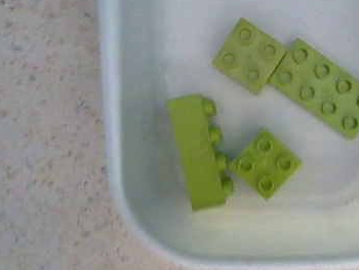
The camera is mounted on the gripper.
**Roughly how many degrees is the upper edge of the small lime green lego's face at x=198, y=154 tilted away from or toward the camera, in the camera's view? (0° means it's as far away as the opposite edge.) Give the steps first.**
Normal (right, down, forward): (-0.21, 0.04, -0.98)
Result: 5 degrees toward the camera

